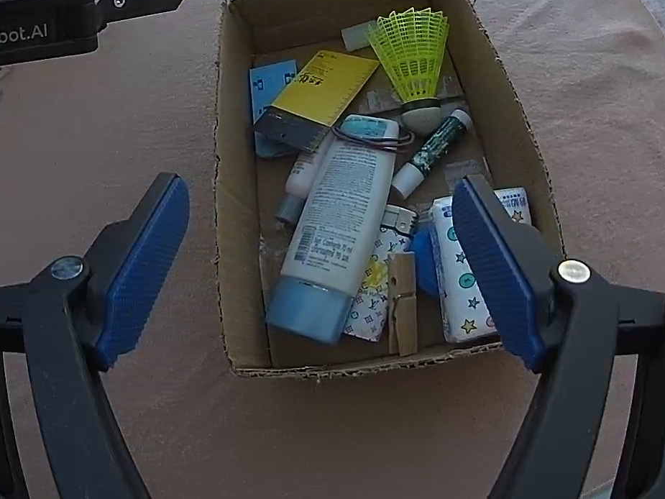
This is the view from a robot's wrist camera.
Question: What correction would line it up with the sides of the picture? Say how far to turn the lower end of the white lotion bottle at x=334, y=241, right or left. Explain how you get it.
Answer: Ends: lower x=301, y=335; upper x=365, y=144
Result: turn it 18 deg right

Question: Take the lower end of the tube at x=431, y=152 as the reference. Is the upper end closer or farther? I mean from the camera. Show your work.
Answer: Ends: upper x=465, y=111; lower x=395, y=192
Axis, lower to upper (right, down, forward): [0.69, -0.72, 0.08]
Result: farther

